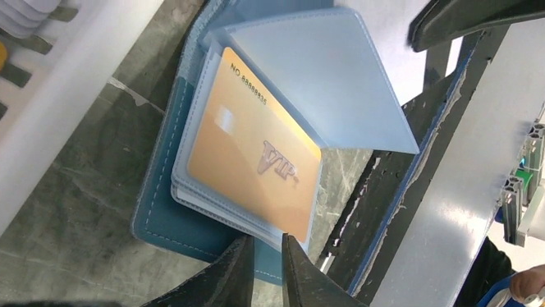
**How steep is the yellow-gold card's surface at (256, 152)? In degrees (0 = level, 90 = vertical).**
19 degrees

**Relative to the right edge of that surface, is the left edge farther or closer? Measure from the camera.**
Closer

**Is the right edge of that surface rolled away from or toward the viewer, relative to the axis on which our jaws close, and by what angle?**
Away by 56 degrees

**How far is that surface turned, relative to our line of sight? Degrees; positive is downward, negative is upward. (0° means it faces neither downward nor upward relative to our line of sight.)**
-5

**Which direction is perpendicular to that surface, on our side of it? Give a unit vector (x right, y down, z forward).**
[0.81, -0.05, -0.58]

